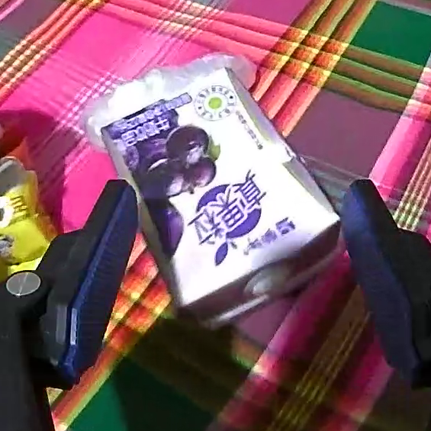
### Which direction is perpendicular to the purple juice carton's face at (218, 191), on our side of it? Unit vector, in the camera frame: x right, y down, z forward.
[-0.17, -0.43, -0.89]

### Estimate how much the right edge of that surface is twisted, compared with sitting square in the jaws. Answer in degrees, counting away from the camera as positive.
-8

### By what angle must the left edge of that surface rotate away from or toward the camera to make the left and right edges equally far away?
turn it toward the camera by 10 degrees

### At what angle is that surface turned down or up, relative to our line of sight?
up by 29 degrees

